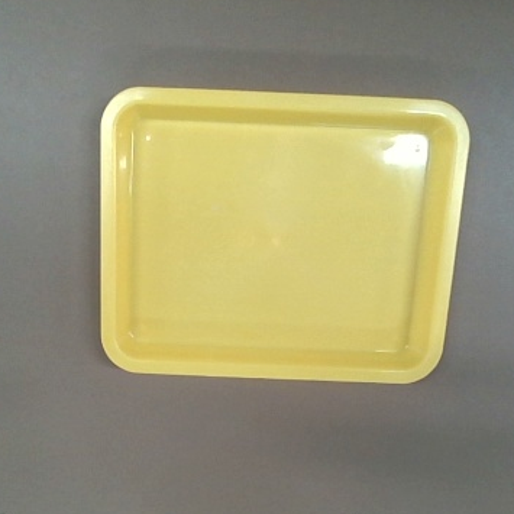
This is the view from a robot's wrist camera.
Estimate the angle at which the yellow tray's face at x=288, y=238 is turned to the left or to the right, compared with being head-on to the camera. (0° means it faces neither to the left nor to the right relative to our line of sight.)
to the right by 7 degrees
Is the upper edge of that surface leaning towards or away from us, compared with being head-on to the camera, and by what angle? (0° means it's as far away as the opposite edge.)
towards us by 3 degrees
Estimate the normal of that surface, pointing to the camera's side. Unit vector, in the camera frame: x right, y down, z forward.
[0.06, 0.09, -0.99]
